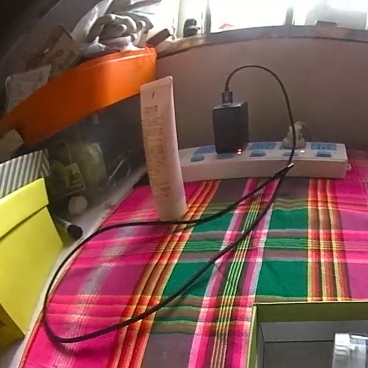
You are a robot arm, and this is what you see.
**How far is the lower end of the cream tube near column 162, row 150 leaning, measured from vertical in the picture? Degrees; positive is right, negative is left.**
7

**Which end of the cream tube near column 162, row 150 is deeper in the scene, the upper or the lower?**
the lower end

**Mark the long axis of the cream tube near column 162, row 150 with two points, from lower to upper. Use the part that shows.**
column 174, row 221 and column 157, row 79

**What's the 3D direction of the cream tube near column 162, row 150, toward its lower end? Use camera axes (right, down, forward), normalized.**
(0.20, 0.93, 0.31)

